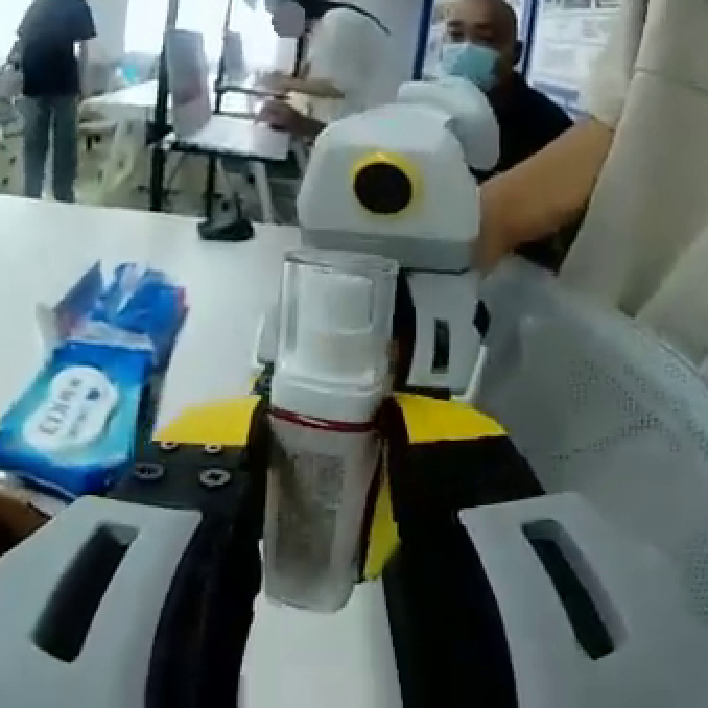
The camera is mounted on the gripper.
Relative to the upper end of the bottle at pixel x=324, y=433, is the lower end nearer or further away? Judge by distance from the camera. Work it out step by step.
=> Ends: lower x=305, y=608; upper x=341, y=253
Axis, upper to lower (right, down, forward): (-0.10, 0.92, 0.37)
Result: further away
